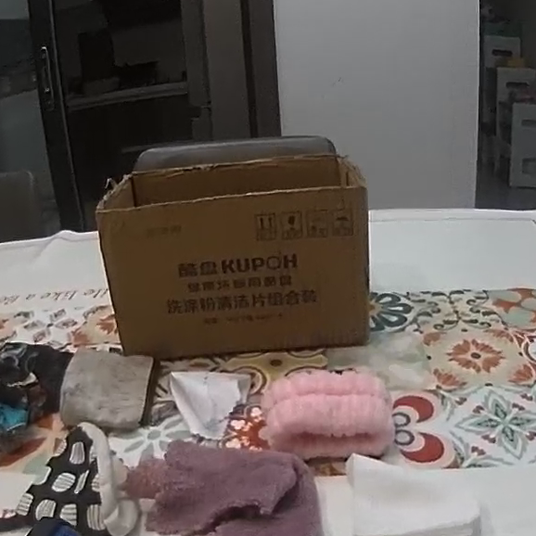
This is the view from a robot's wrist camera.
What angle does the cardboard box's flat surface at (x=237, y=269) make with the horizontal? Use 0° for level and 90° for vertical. 90 deg
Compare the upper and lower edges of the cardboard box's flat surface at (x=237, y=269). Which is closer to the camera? upper
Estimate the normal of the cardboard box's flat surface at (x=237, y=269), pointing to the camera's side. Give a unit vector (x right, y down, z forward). (0.00, 0.39, -0.92)
